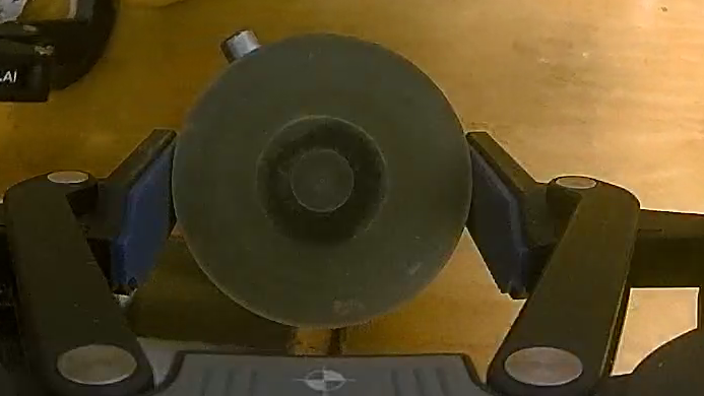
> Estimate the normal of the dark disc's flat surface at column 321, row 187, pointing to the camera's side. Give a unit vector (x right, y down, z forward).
x=-0.01, y=-0.06, z=-1.00
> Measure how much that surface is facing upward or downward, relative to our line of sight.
upward by 4 degrees
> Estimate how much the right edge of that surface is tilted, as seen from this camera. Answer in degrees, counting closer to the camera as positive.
3
